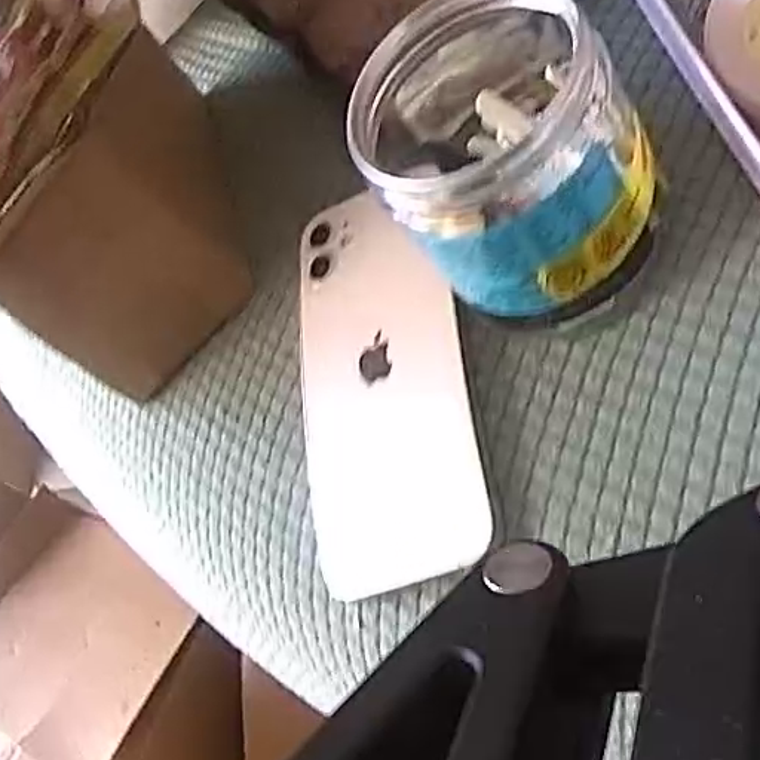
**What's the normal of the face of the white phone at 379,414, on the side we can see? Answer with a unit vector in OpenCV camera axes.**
[-0.61, -0.34, -0.72]

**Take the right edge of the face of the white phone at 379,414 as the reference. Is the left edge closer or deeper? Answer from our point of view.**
deeper

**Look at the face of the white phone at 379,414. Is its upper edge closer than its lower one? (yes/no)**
no

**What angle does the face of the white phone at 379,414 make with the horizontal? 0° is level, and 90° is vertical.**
0 deg

